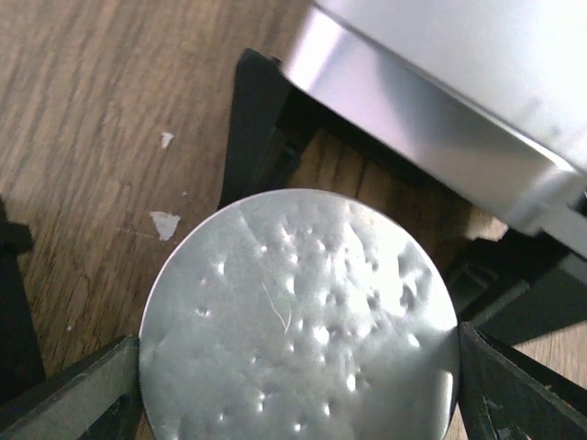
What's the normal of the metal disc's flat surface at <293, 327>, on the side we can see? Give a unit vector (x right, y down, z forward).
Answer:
x=0.01, y=-0.26, z=-0.97
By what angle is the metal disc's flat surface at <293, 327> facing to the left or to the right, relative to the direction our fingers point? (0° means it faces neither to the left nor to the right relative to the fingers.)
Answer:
Right by 2°
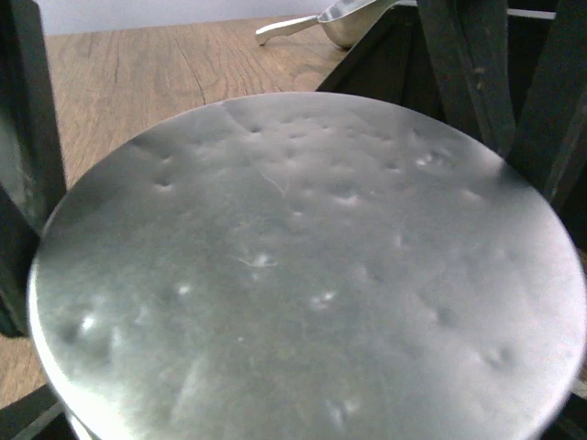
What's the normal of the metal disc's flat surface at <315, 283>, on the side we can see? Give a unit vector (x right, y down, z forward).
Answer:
x=-0.01, y=-0.72, z=-0.70
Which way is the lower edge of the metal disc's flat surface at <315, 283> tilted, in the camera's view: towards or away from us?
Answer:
Towards
